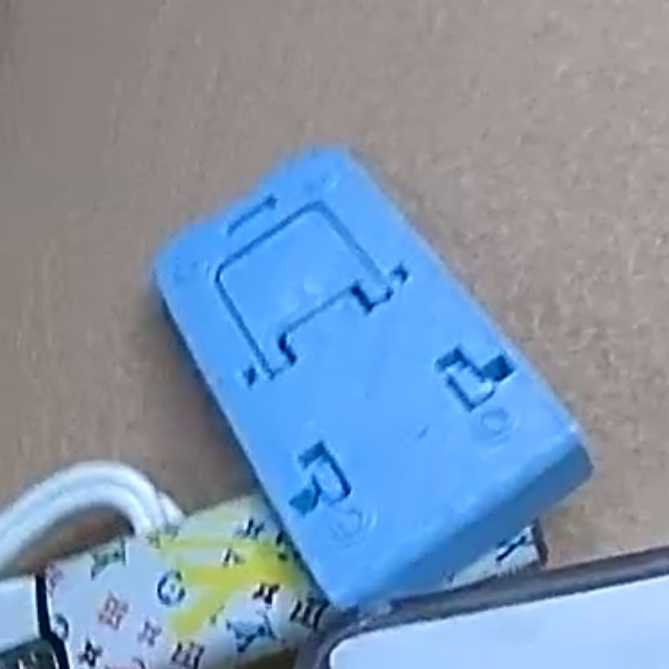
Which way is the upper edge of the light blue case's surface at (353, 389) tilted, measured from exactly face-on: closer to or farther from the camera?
farther
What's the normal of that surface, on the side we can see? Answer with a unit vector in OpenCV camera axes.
x=-0.39, y=-0.59, z=-0.71
